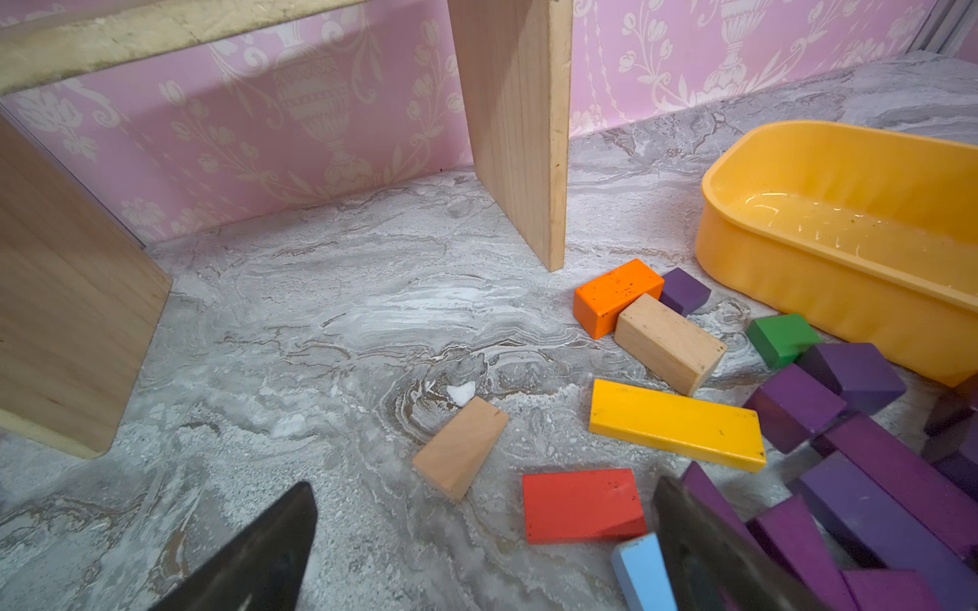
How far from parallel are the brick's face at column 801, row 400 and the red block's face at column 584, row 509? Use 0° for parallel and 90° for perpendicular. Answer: 1 deg
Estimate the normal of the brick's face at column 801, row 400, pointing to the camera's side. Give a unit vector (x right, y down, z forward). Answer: (-0.14, -0.63, -0.76)
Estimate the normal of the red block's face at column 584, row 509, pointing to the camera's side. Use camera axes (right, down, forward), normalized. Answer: (-0.13, -0.64, -0.76)
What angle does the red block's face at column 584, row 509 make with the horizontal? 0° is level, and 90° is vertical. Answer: 1 deg
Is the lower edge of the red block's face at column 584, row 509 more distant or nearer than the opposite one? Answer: nearer
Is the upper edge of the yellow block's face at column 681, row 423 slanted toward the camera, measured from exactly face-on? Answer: no
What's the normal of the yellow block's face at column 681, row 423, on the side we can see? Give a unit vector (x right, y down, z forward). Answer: (-0.13, -0.64, -0.76)
